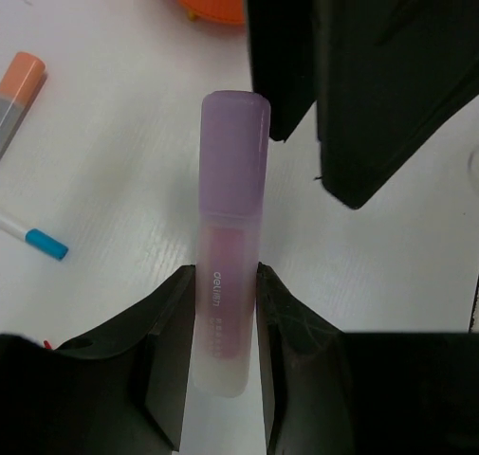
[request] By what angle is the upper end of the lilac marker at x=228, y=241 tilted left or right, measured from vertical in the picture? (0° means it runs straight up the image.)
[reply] right by 2°
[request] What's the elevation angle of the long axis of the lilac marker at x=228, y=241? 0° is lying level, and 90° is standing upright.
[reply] 27°
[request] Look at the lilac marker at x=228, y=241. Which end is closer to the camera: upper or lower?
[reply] upper
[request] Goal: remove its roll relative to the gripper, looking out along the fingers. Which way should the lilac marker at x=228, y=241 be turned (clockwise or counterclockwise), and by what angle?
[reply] turn it counterclockwise by 4°
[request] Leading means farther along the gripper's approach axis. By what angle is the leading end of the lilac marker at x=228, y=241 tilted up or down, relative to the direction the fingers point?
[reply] up by 56°
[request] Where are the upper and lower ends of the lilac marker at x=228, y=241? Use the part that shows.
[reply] x=234, y=91 and x=222, y=395
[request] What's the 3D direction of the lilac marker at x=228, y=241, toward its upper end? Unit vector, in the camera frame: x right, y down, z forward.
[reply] [0.05, -0.96, -0.27]
